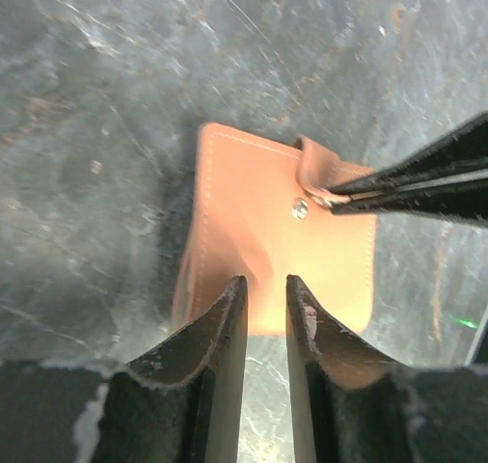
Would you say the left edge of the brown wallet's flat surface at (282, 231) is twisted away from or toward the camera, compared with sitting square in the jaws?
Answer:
toward the camera
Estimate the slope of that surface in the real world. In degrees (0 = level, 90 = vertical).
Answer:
4°
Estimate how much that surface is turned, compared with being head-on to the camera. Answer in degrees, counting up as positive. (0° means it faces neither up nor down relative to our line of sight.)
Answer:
-2
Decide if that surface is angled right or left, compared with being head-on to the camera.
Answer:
right
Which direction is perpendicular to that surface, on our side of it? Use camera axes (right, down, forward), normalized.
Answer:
x=0.59, y=0.03, z=-0.81
